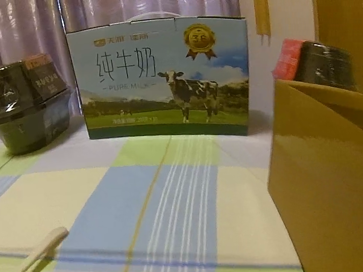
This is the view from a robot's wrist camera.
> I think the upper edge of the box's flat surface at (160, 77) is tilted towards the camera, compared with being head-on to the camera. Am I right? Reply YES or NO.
YES
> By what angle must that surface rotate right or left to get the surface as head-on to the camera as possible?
turn it right by 5°
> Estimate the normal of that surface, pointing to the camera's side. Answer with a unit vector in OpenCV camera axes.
(-0.04, 0.36, -0.93)
